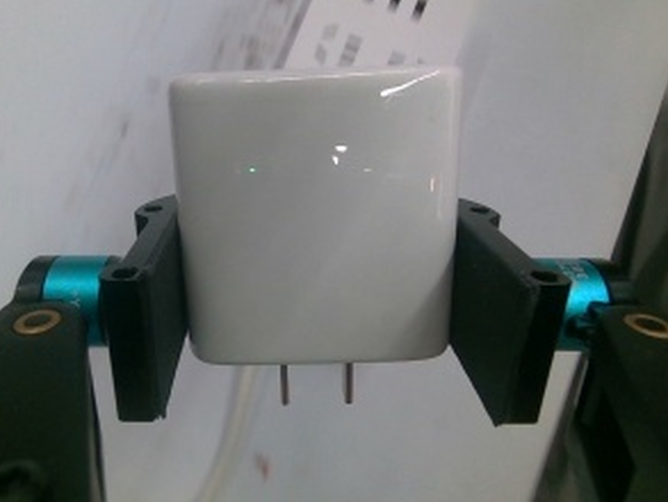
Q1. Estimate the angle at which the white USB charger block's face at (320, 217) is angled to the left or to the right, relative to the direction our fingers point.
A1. 1° left.

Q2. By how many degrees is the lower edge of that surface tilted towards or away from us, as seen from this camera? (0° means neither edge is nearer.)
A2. 14° away.

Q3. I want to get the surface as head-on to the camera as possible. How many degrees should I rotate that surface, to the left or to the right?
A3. Turn it 5° left.

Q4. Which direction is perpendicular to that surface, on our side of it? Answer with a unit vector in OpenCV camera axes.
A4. x=0.12, y=0.30, z=-0.95

